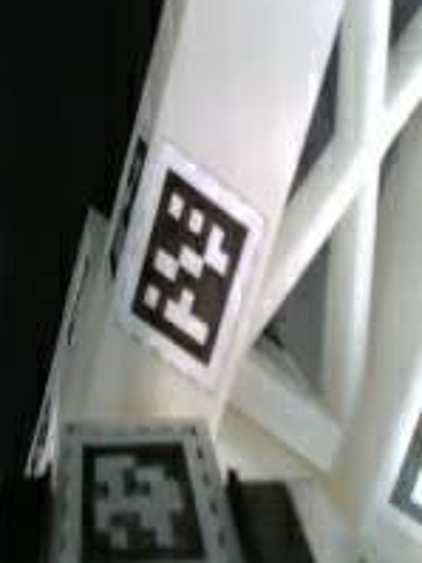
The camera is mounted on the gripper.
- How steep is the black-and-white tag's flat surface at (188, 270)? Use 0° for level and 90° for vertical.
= 1°
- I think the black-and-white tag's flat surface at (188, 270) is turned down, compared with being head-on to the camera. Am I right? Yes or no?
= yes
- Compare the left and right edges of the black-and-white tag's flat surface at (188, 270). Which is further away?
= right
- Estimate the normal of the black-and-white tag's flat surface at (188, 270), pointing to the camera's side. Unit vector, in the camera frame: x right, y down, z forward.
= x=0.26, y=0.28, z=-0.93
